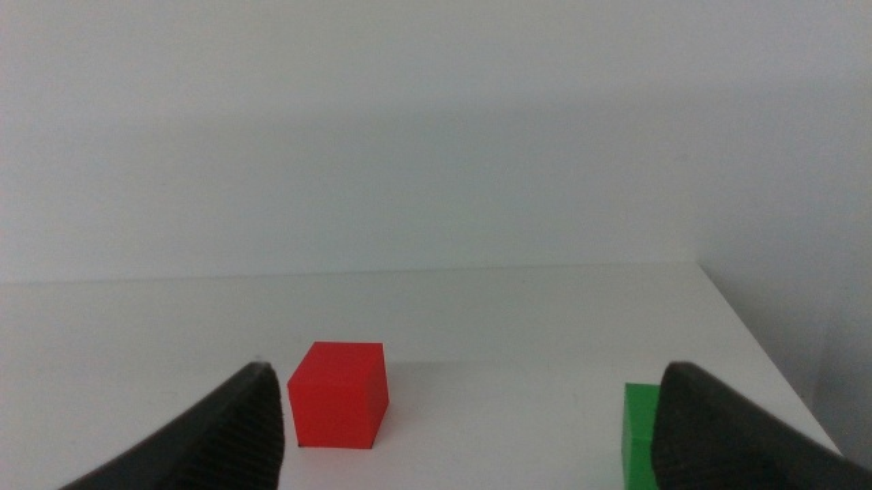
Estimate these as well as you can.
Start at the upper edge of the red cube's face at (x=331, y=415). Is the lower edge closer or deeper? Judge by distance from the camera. Deeper.
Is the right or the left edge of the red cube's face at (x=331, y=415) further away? The left edge.
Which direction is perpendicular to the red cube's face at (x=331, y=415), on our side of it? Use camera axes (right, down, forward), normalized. (-0.14, 0.35, -0.92)
